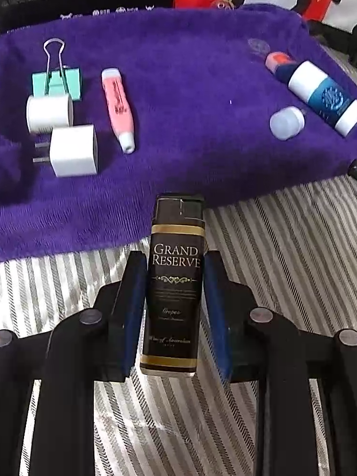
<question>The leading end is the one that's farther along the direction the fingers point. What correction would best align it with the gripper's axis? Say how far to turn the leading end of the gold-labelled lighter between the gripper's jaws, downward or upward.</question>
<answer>Turn it 50 deg downward.</answer>
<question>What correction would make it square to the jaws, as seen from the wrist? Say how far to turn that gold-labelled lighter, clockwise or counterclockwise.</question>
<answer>Turn it 4 deg counterclockwise.</answer>
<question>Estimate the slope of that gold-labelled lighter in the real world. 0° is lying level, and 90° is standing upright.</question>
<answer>6 deg.</answer>
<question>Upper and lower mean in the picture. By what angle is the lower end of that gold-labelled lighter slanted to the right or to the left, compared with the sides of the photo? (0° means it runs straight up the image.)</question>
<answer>3 deg to the left.</answer>
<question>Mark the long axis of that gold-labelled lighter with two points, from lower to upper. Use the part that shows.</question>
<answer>column 170, row 376 and column 180, row 194</answer>
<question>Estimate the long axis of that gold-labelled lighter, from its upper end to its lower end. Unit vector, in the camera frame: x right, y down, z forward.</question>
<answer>x=-0.05, y=0.97, z=-0.25</answer>
